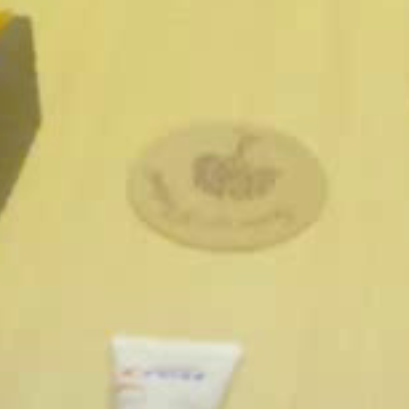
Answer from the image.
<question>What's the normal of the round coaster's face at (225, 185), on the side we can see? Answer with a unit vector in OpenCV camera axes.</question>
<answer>x=0.03, y=-0.48, z=-0.88</answer>
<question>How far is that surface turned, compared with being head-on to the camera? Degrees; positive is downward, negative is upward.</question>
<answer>-30</answer>
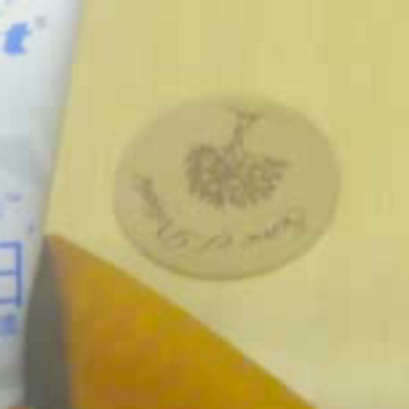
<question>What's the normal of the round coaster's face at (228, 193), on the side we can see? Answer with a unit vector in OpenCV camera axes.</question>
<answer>x=0.02, y=-0.34, z=-0.94</answer>
